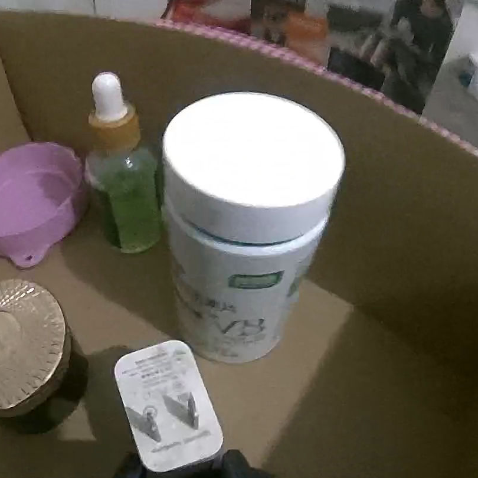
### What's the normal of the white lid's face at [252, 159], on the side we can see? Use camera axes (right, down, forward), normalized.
(0.03, -0.58, -0.82)

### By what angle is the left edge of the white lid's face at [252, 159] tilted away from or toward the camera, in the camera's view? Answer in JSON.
{"direction": "toward", "degrees": 4}

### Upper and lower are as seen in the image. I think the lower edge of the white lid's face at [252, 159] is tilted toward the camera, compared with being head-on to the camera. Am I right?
Yep

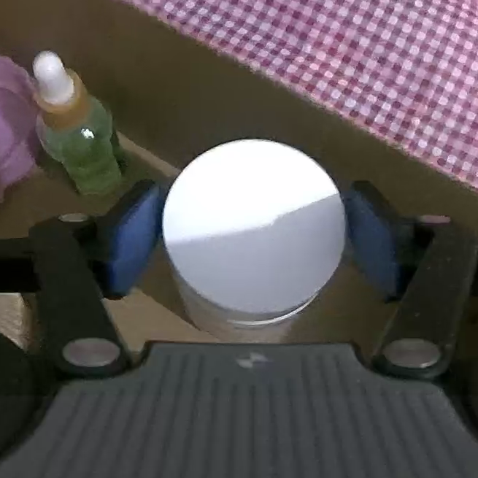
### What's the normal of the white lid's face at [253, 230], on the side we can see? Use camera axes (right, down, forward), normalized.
(0.02, -0.22, -0.97)

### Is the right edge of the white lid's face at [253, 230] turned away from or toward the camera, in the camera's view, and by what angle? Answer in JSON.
{"direction": "away", "degrees": 3}

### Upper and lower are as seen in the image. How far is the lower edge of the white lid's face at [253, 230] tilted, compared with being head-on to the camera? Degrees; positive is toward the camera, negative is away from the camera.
14

